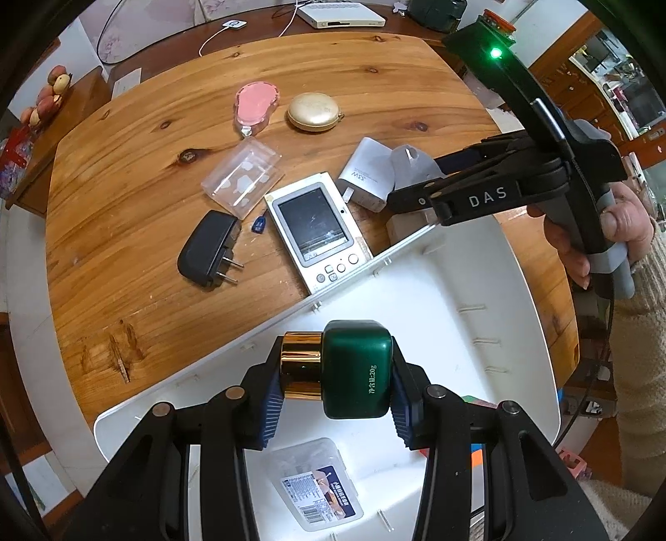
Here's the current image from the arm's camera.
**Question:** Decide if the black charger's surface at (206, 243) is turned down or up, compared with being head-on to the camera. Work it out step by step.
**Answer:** Normal (right, down, forward): (0.16, -0.23, -0.96)
Result: up

